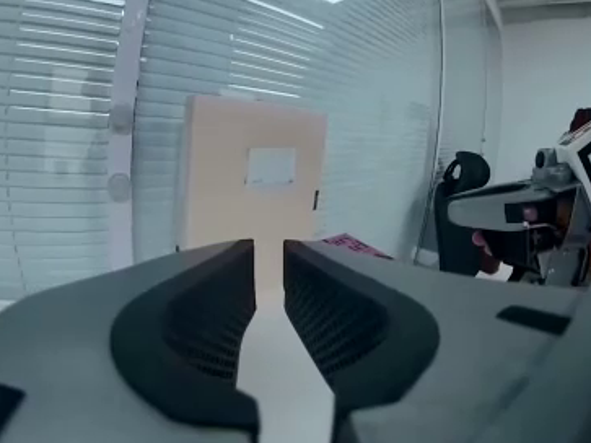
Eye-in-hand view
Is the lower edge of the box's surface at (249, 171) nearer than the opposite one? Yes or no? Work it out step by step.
Normal (right, down, forward): (0.63, 0.36, -0.69)
Result: no
